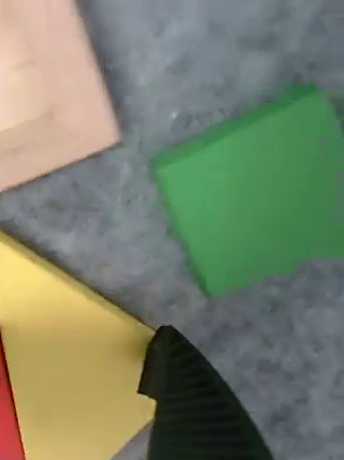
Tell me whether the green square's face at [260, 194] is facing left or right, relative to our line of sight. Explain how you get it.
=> Normal (right, down, forward): x=0.26, y=0.39, z=-0.88
Result: right
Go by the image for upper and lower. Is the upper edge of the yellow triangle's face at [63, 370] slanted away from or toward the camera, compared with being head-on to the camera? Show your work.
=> Normal (right, down, forward): x=0.29, y=0.38, z=-0.88
Result: toward
